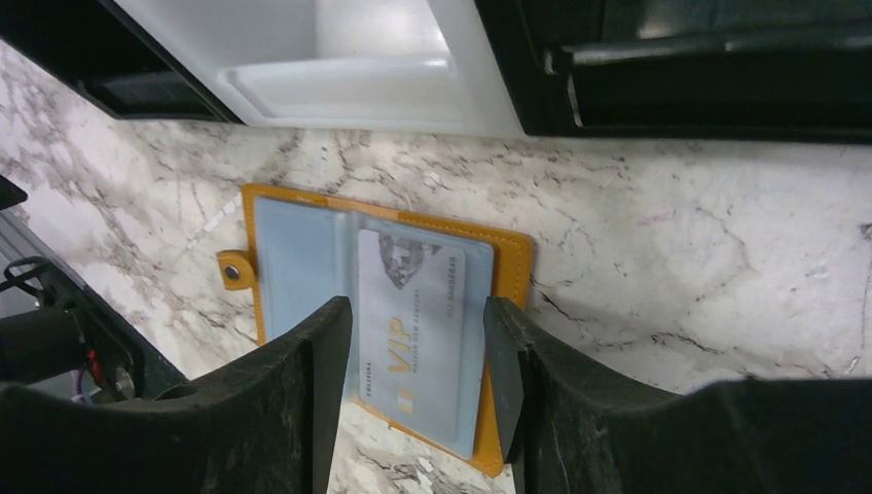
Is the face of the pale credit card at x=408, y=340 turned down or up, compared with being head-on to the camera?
Down
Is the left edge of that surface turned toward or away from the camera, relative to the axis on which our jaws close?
Away
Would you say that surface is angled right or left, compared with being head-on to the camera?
Left
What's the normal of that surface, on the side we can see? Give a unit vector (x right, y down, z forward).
(-0.53, 0.18, -0.83)
